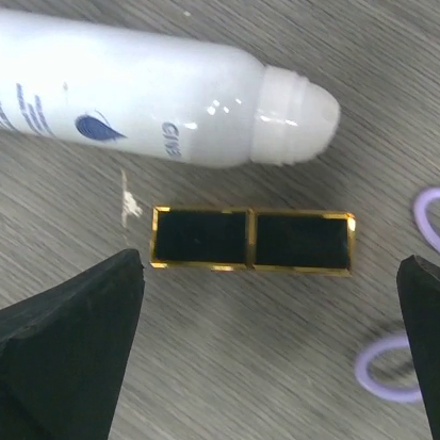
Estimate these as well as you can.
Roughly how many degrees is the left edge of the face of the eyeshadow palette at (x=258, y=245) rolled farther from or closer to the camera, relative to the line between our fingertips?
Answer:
Farther by 1°.
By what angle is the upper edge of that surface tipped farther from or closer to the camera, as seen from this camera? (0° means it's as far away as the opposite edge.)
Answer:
Closer by 3°.
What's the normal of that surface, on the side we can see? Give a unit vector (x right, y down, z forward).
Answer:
(-0.14, 0.00, -0.99)
